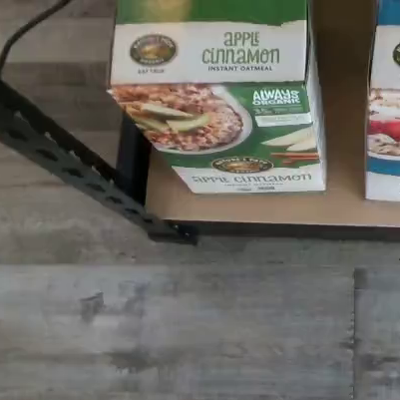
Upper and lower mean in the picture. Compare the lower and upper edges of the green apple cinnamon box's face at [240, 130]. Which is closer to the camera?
The upper edge.

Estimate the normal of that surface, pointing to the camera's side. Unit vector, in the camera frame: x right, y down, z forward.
(-0.06, 0.95, -0.32)

